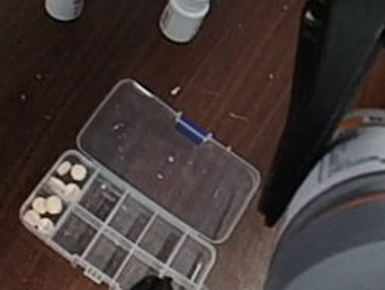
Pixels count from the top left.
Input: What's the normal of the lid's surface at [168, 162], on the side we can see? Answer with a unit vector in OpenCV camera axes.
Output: x=0.27, y=-0.41, z=-0.87
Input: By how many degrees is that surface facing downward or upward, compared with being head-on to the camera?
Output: 23° up
